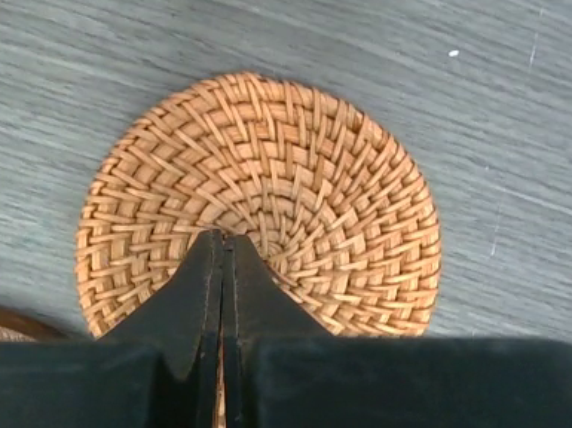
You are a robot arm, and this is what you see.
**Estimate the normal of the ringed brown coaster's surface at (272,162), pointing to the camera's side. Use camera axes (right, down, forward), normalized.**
(0.13, 0.14, -0.98)

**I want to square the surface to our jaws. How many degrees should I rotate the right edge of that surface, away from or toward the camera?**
Turn it 3 degrees toward the camera.

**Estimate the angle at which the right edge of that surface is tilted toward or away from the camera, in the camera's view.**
6 degrees away.

